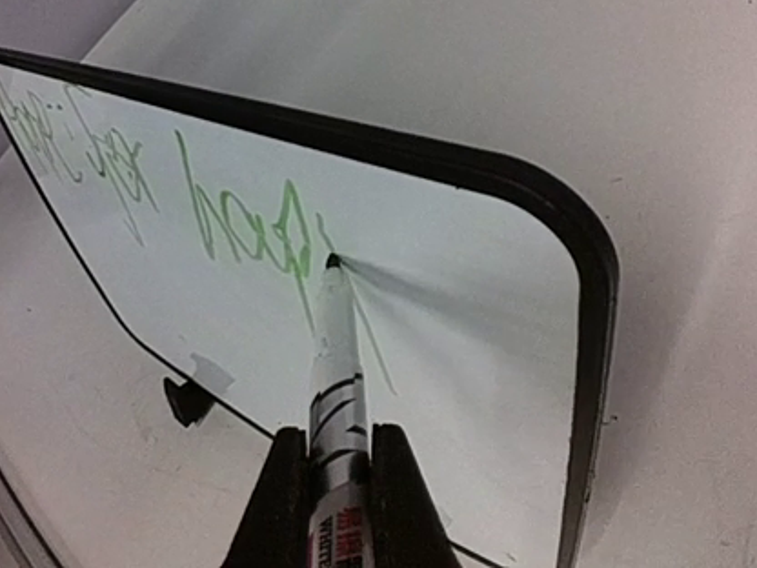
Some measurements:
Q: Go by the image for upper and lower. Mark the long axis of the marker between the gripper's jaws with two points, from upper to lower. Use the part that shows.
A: (335, 253) and (341, 567)
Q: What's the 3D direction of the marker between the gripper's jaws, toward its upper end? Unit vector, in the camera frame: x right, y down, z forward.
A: [-0.07, -0.51, 0.86]
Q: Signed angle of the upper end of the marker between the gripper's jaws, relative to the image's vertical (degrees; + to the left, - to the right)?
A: 1
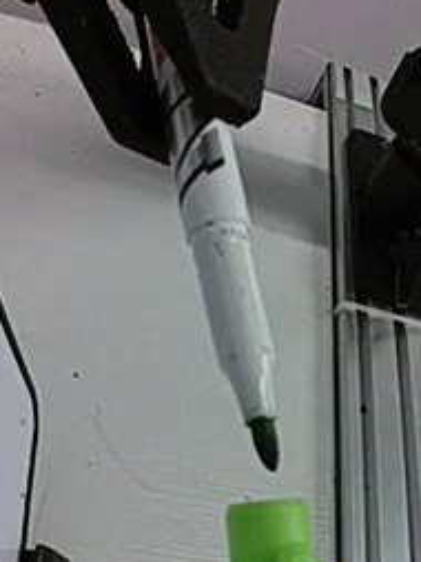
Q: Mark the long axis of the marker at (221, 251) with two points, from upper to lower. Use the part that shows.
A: (169, 32) and (275, 469)
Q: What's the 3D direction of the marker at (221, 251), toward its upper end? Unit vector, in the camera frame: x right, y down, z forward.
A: [-0.21, -0.89, 0.40]
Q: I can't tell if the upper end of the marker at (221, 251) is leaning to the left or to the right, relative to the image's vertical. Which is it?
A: to the left
